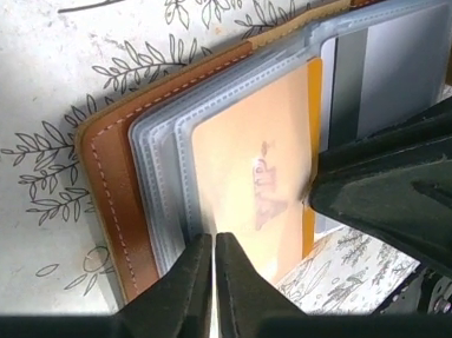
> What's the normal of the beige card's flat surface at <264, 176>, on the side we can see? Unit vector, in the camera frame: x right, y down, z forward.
(0.68, 0.37, -0.64)
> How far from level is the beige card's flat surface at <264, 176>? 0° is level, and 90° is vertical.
2 deg
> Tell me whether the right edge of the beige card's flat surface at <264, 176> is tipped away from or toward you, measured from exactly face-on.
Away from me
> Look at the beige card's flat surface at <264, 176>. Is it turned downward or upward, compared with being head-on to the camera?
Downward
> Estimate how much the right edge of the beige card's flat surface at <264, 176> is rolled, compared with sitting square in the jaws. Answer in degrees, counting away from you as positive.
42
